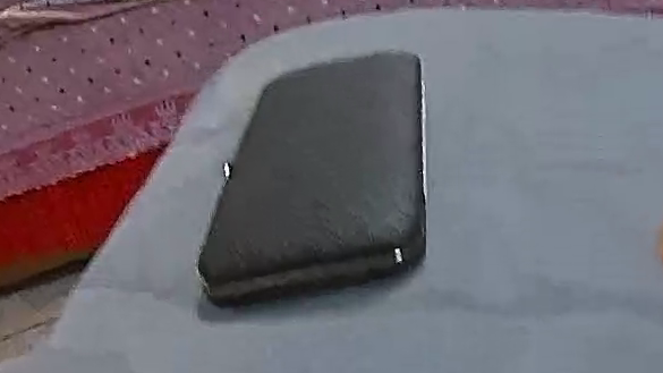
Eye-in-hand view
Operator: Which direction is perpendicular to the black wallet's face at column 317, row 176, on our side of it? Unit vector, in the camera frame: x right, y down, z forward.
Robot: x=-0.22, y=-0.82, z=-0.53
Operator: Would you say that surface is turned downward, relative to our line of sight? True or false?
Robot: False
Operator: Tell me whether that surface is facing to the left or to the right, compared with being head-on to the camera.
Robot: Left
